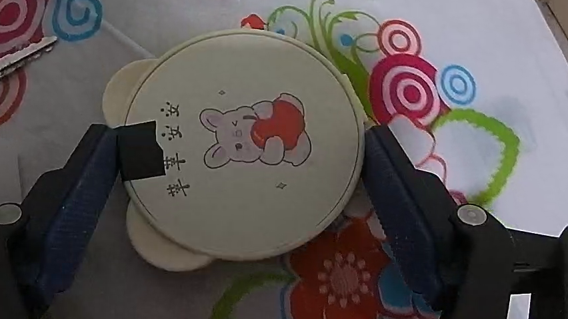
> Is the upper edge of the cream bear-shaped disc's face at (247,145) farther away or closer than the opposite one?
farther away
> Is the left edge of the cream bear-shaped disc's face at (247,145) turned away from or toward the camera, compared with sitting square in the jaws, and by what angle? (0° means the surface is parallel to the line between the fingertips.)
away from the camera by 3°
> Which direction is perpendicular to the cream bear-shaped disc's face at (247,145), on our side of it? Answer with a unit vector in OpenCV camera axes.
(0.05, -0.26, -0.96)
